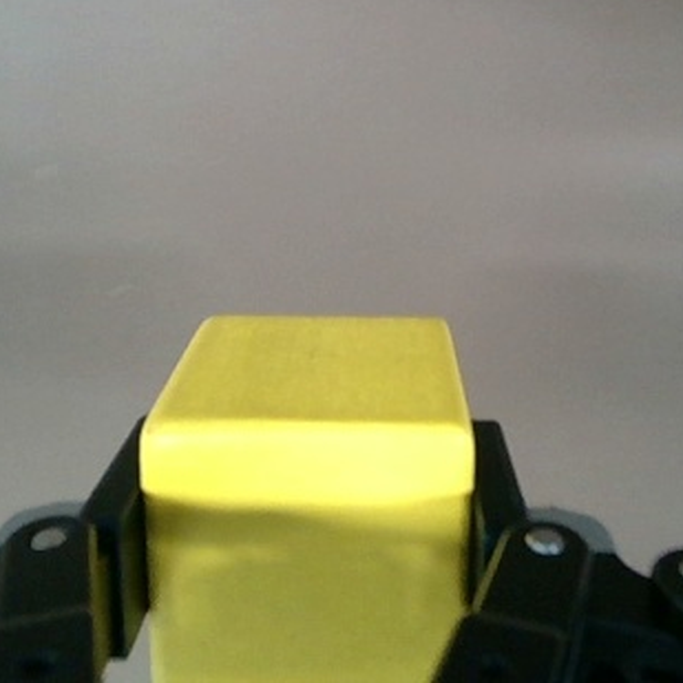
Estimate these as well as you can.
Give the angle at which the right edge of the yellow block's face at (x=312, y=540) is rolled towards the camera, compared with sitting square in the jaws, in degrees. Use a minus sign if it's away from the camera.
0
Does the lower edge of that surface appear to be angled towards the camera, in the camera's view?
no
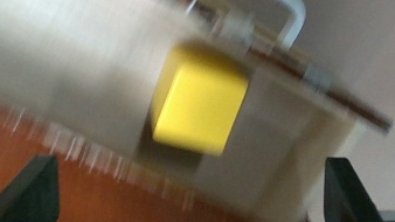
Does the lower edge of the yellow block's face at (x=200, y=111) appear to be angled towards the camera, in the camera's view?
no
